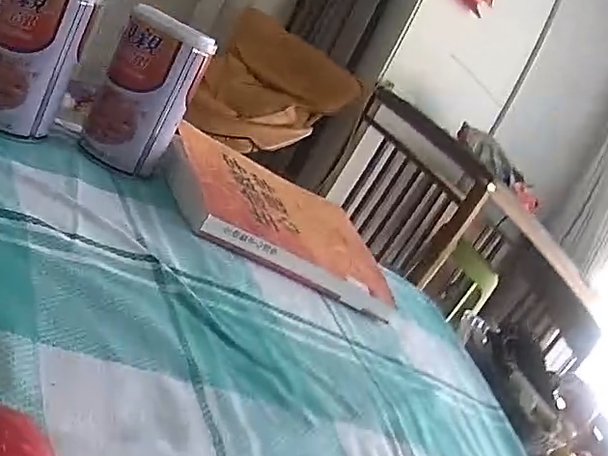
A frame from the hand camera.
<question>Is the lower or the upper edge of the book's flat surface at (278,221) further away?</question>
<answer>the upper edge</answer>
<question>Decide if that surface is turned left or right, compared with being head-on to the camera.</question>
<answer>right</answer>
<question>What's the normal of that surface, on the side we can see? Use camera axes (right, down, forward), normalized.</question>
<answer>(0.61, -0.73, -0.32)</answer>
